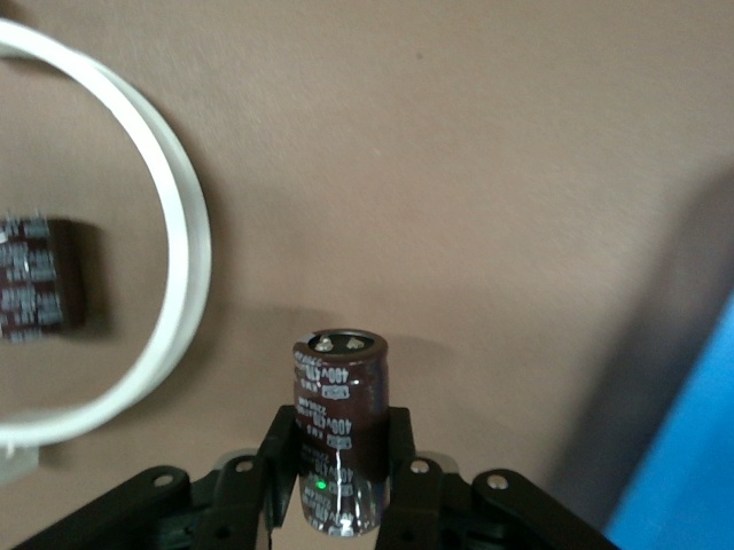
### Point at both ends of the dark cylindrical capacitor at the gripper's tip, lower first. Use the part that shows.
(348, 536) and (337, 329)

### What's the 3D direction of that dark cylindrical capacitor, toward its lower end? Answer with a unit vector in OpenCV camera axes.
(0.04, 0.99, 0.15)

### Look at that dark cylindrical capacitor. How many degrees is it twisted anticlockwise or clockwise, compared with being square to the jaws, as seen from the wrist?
1° anticlockwise

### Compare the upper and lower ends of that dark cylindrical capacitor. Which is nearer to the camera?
upper

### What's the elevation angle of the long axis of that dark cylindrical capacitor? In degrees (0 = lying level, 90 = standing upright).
2°

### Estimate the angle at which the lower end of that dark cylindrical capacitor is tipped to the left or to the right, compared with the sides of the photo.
3° right

